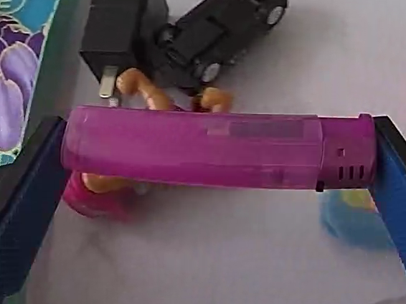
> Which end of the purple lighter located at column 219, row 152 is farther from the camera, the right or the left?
left
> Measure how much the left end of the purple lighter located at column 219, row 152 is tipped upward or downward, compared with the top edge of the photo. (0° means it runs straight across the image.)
up by 4°
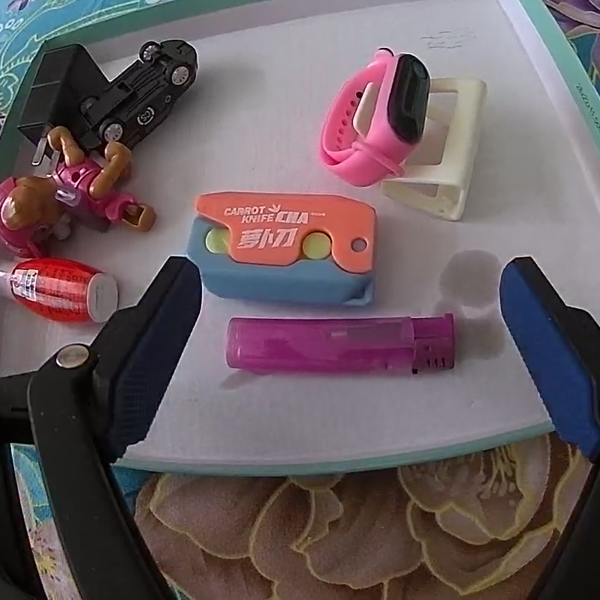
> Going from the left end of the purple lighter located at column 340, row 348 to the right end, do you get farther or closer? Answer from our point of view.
closer
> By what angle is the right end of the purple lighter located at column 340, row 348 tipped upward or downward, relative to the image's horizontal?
up by 1°
